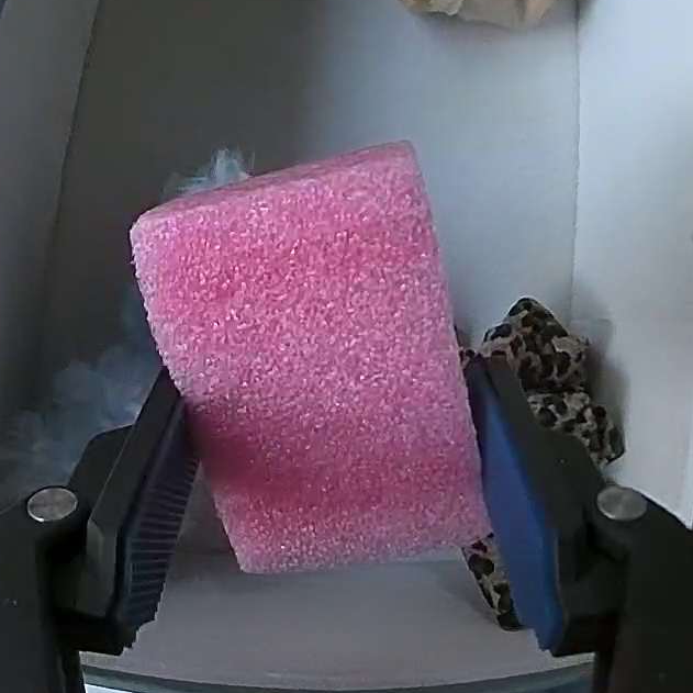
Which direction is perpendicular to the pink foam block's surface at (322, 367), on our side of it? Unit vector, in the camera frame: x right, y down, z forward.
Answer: x=-0.03, y=0.36, z=-0.93
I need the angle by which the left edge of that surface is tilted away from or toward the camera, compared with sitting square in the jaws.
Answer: 3° away
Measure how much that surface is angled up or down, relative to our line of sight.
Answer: 23° down
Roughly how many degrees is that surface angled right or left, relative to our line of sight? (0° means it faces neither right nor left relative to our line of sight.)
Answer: 4° left
